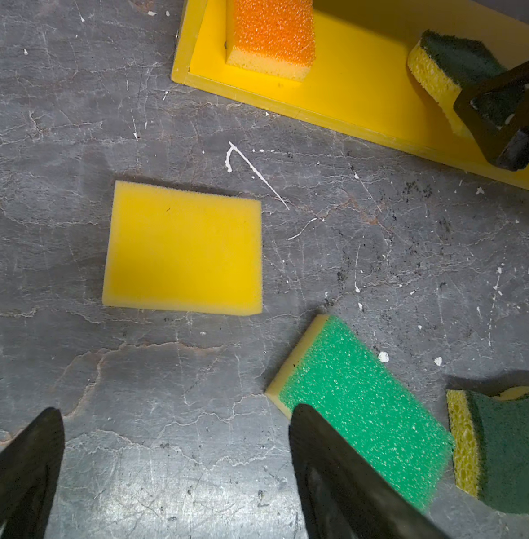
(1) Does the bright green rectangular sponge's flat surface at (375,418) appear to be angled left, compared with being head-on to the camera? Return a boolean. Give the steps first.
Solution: Normal (right, down, forward): x=0.46, y=-0.19, z=-0.87
Result: False
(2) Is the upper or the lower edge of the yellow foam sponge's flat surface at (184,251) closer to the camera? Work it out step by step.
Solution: Normal (right, down, forward): x=0.48, y=-0.18, z=-0.86
Result: Lower.
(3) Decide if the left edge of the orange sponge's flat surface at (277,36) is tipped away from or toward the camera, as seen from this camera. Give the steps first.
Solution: Normal (right, down, forward): x=0.45, y=-0.15, z=-0.88
Result: Toward.
